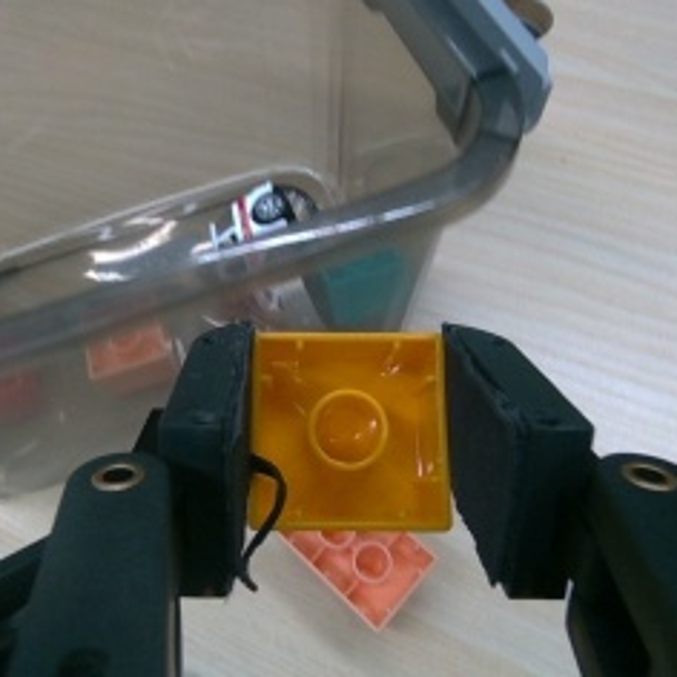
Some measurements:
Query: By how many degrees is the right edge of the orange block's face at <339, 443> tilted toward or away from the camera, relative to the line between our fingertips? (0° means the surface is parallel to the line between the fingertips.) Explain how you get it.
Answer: Normal (right, down, forward): (0.03, -0.14, -0.99)
Line between the fingertips: (1.00, 0.00, 0.08)
Result: 3 degrees toward.
